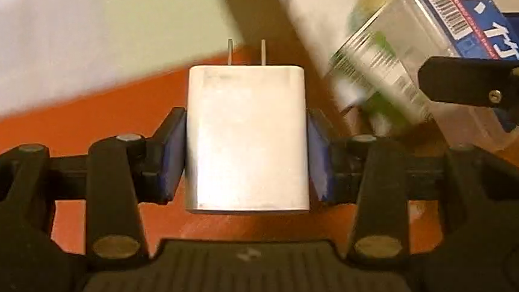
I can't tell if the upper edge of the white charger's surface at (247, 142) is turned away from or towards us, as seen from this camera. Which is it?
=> away
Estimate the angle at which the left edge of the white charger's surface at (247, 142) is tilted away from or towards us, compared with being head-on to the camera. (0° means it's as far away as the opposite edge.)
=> 1 degree away
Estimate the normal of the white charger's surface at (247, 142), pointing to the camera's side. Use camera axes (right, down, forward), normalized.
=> [0.01, -0.23, -0.97]
